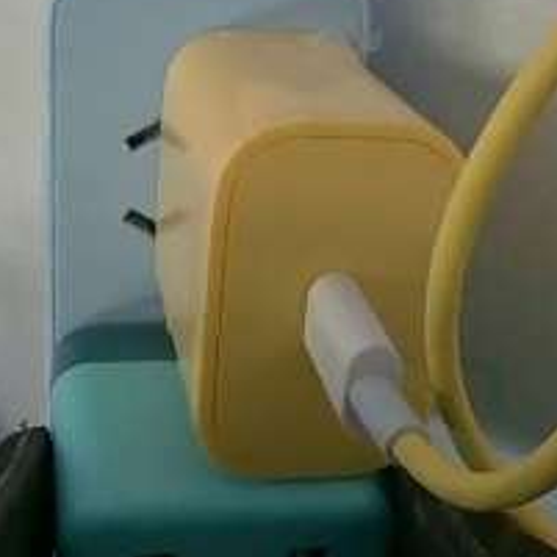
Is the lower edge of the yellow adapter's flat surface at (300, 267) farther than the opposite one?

yes

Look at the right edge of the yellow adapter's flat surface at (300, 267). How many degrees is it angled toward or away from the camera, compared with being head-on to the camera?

15 degrees away

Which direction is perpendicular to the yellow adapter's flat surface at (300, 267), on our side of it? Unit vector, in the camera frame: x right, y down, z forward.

(0.23, 0.31, -0.92)

